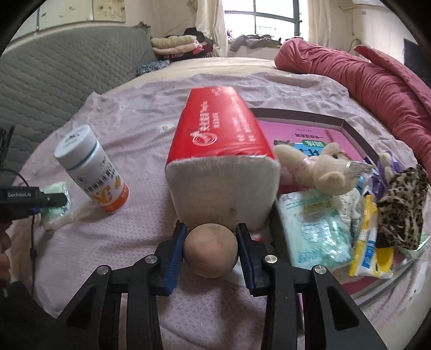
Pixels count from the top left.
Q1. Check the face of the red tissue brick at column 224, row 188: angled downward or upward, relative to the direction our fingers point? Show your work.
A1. Normal (right, down, forward): [0.05, 0.64, -0.77]
Fingers: [-0.02, -0.20, 0.98]
Result: Down

